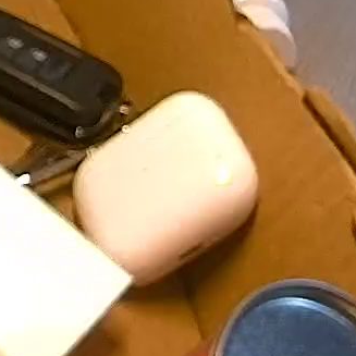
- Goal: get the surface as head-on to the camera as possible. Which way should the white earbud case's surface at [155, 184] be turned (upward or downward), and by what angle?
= Turn it 20° down.
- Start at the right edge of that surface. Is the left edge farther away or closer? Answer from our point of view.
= Farther away.
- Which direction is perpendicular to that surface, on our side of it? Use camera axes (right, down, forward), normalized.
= x=-0.29, y=-0.32, z=-0.90
